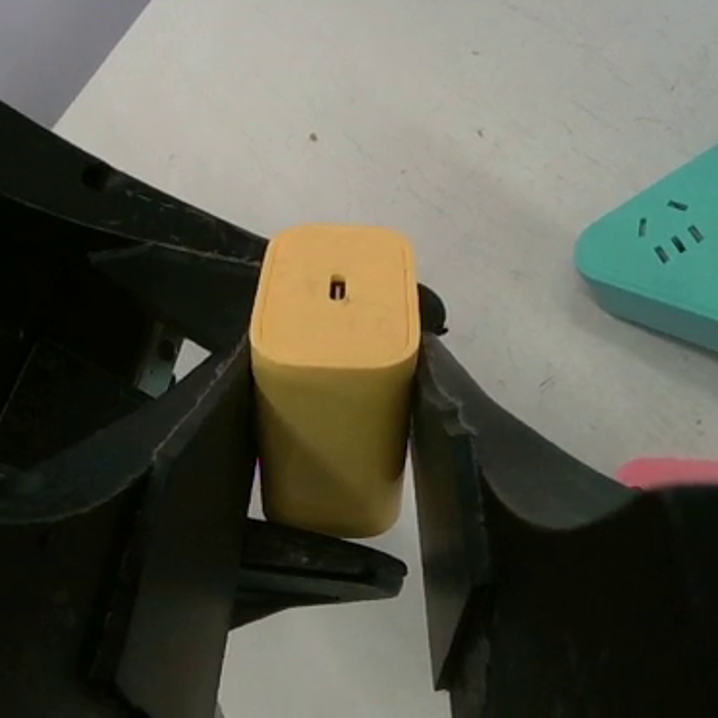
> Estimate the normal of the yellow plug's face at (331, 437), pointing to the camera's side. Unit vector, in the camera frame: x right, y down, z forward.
[-0.03, 0.66, -0.75]
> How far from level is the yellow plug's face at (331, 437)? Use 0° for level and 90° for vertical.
64 degrees
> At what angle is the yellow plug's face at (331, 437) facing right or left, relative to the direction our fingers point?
1 degree left
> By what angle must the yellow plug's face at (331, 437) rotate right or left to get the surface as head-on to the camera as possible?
turn it 4 degrees right
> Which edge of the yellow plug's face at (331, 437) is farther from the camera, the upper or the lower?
the lower edge
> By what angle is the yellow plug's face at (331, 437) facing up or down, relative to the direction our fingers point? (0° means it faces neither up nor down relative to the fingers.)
17 degrees up
